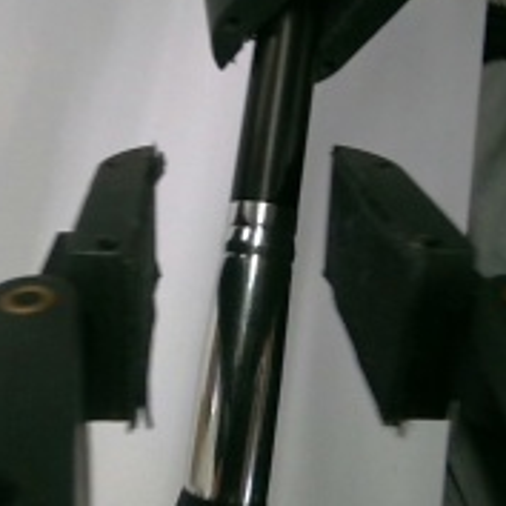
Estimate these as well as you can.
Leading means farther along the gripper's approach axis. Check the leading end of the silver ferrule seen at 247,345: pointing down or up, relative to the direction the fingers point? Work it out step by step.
Ends: upper 266,203; lower 226,504
Axis, lower to upper (right, down, forward): x=0.14, y=-0.99, z=0.02
Fingers: x=-0.11, y=-0.43, z=0.89
Result: up
